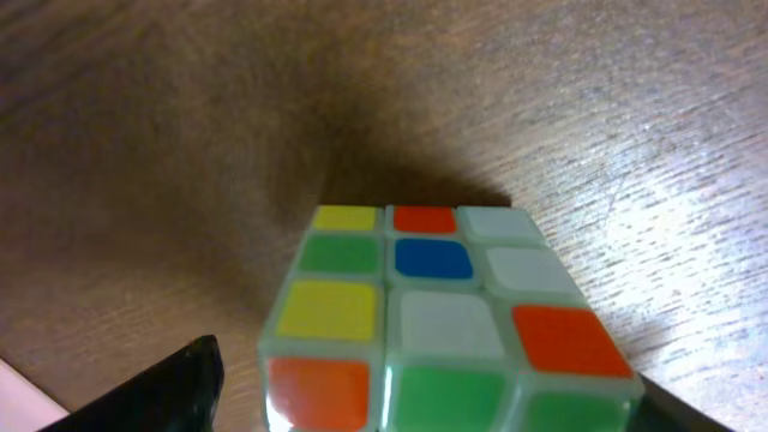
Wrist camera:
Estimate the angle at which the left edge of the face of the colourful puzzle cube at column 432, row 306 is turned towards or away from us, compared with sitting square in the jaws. 3° towards
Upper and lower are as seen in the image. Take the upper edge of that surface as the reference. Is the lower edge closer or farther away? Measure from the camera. closer
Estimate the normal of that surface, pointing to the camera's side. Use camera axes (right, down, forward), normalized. (0.07, -0.89, -0.45)
